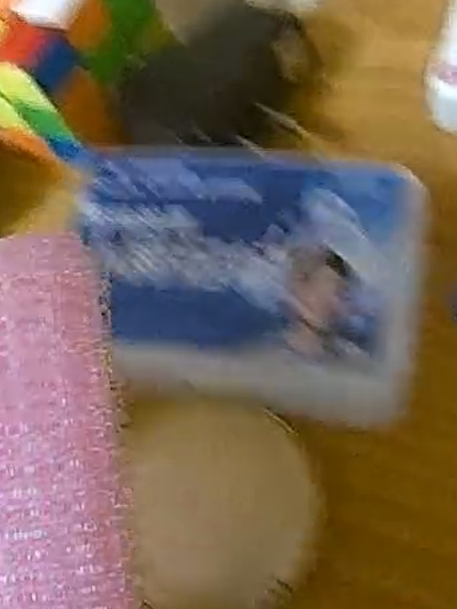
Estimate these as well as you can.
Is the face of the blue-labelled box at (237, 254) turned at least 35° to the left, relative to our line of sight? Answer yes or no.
no
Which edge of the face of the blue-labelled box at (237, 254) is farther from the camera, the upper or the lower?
the upper edge
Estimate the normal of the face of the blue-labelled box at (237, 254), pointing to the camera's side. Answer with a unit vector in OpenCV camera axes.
x=-0.22, y=-0.40, z=-0.89
